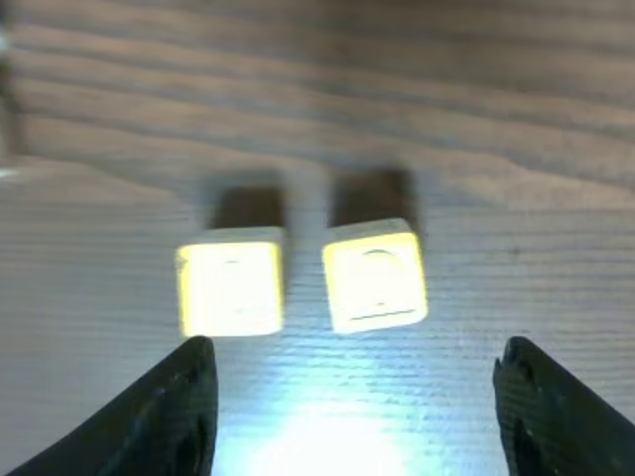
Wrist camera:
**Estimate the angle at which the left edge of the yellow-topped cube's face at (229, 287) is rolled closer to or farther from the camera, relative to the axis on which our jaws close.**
1 degree closer to the camera.

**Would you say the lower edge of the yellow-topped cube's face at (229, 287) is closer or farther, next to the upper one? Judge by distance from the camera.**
Farther.

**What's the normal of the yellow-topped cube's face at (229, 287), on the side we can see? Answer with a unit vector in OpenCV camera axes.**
(-0.05, 0.18, -0.98)

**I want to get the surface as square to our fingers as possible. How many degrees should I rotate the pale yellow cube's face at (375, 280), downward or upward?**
Turn it 22 degrees downward.

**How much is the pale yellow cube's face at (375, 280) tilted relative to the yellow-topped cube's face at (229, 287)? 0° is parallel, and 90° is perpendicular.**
1 degree.

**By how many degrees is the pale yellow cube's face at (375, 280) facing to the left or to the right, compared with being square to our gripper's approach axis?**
1 degree to the right.

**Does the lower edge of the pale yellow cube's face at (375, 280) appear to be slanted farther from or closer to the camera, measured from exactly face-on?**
Farther from the camera.

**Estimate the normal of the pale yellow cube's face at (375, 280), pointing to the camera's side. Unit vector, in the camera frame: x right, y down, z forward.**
(-0.05, 0.19, -0.98)

